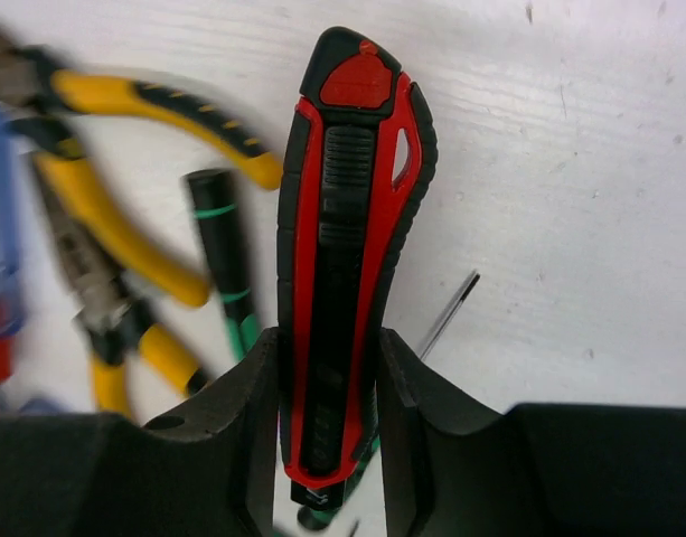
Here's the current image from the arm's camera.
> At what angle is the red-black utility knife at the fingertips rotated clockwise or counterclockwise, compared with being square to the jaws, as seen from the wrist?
CW by 6 degrees
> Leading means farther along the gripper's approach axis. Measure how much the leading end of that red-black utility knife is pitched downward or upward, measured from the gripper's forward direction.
Up by 64 degrees
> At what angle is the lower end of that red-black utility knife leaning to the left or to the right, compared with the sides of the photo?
Left by 6 degrees
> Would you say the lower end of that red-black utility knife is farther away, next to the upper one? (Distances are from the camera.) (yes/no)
Yes
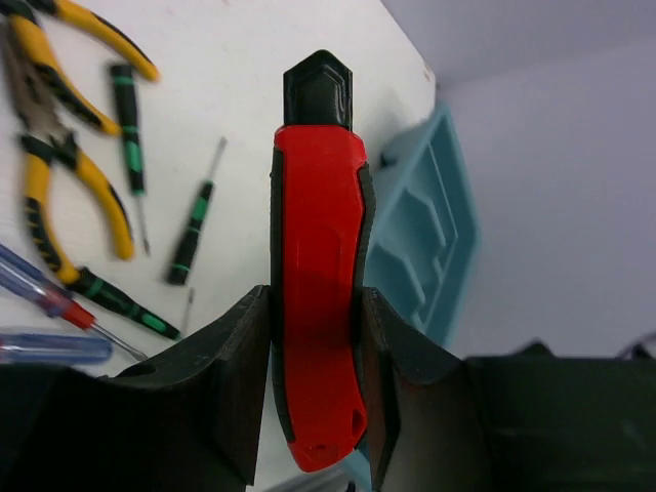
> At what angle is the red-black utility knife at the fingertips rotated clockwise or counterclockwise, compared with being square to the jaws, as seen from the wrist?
0 degrees
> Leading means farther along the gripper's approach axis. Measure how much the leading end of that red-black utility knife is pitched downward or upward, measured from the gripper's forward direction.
Up by 53 degrees
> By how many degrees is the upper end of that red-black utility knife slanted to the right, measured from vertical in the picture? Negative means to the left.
-1
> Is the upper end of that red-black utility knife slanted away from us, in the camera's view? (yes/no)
No
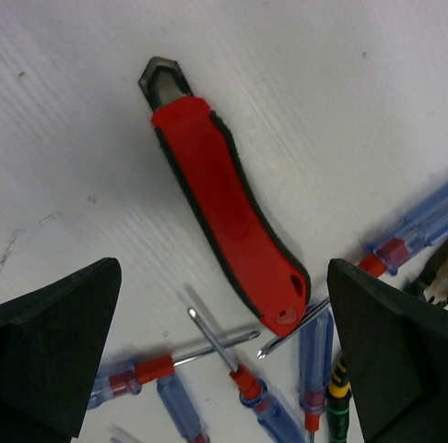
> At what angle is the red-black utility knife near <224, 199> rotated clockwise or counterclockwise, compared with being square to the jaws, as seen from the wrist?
CCW by 28 degrees
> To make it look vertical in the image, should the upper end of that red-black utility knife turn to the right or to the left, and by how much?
Turn it right by 28 degrees
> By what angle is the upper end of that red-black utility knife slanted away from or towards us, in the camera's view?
Towards by 20 degrees
